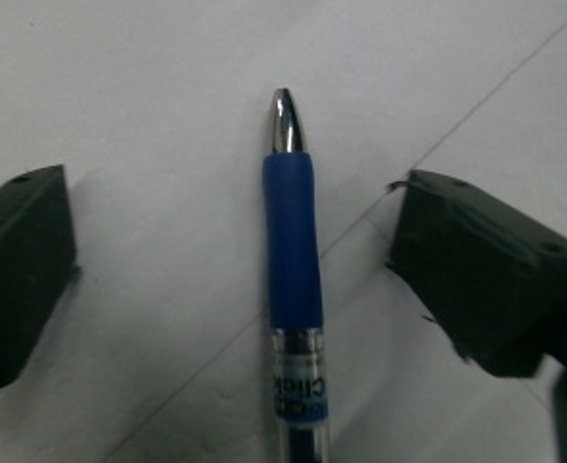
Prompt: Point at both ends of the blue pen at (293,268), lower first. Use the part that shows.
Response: (303,462) and (283,89)

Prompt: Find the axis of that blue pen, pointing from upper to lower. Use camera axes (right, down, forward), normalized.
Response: (0.05, 0.99, -0.15)

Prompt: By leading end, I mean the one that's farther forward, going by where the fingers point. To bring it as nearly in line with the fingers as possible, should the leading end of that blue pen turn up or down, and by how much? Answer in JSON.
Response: {"turn": "down", "degrees": 64}

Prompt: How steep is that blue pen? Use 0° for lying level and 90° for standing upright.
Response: 5 degrees

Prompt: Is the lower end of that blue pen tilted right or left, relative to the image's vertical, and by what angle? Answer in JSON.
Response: {"direction": "right", "degrees": 3}

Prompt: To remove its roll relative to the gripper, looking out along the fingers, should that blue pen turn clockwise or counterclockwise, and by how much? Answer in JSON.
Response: {"turn": "clockwise", "degrees": 2}

